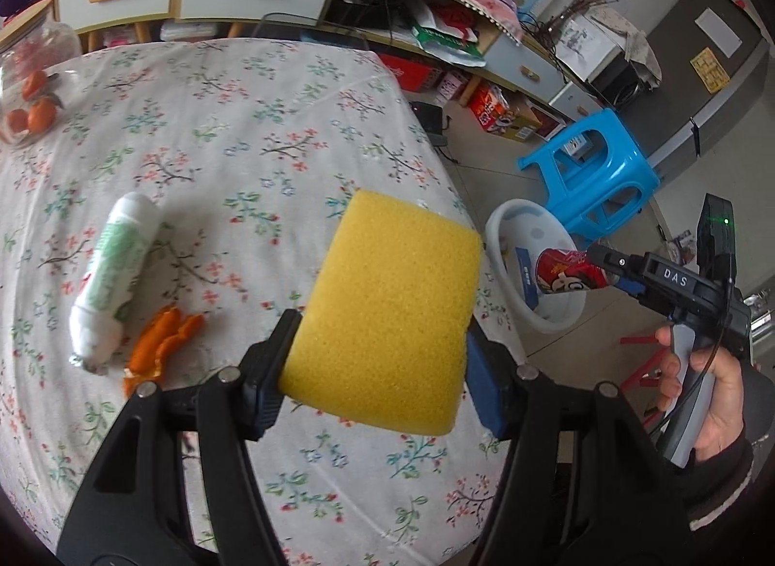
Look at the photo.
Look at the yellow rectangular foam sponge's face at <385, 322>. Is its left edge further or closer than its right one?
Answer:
Closer.
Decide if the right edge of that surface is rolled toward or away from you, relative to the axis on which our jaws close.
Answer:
Away from me.
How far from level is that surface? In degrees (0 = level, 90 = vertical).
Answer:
11 degrees.
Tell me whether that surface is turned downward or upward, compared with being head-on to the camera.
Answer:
Upward.
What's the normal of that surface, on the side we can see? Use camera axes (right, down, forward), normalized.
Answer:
x=0.23, y=-0.36, z=-0.90
